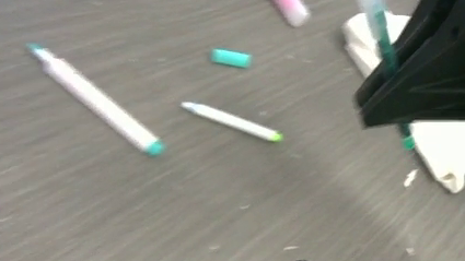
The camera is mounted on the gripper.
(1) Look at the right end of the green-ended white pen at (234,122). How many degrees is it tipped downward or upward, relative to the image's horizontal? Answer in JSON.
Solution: {"direction": "down", "degrees": 20}
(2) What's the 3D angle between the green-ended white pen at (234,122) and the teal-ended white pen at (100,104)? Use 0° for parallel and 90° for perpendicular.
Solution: 29°
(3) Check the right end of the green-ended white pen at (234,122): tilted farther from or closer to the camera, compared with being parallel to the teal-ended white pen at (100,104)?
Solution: farther
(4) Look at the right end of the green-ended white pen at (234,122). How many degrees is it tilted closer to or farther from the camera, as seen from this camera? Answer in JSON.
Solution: {"direction": "farther", "degrees": 4}
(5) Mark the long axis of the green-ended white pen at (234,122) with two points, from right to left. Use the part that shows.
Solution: (282,139) and (182,103)
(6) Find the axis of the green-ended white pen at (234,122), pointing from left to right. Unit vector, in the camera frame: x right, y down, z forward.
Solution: (0.94, 0.33, 0.07)
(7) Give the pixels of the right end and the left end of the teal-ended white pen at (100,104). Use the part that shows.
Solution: (160,154) and (28,44)
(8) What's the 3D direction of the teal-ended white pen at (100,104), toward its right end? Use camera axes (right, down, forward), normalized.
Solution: (0.71, 0.66, -0.23)
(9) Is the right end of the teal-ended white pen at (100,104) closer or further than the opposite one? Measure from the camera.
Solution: closer
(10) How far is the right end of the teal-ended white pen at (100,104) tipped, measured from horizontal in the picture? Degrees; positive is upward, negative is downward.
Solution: -40
